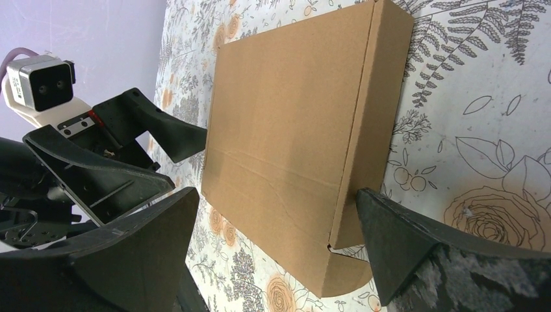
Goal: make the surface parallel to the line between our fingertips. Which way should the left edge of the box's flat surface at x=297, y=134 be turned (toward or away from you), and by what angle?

Turn it toward me by 53°.

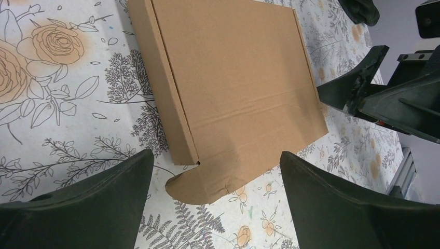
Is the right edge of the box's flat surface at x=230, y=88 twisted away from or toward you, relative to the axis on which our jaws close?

Away.

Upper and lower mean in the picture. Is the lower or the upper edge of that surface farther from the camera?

Upper.

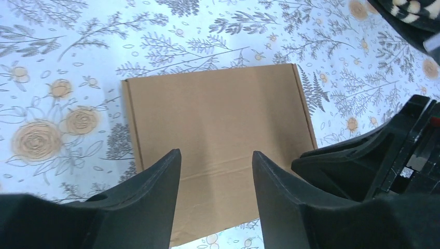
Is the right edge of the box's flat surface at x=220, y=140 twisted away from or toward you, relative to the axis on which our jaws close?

Away.

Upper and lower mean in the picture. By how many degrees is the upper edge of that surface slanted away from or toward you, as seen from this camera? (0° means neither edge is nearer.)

Away by 8°.

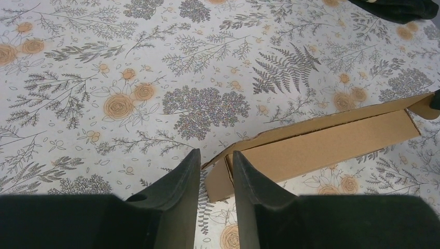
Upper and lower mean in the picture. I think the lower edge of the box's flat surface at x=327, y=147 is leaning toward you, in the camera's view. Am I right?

Yes.

